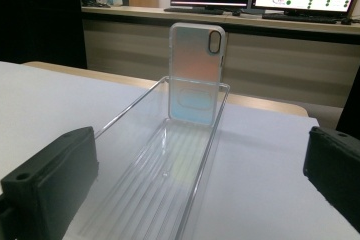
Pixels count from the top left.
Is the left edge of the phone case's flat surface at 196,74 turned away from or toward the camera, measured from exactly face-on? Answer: away from the camera
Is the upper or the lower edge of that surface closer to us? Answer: the upper edge
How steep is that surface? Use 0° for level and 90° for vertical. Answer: 90°
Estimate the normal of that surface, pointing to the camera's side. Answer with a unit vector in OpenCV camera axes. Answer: x=-0.29, y=0.48, z=-0.83
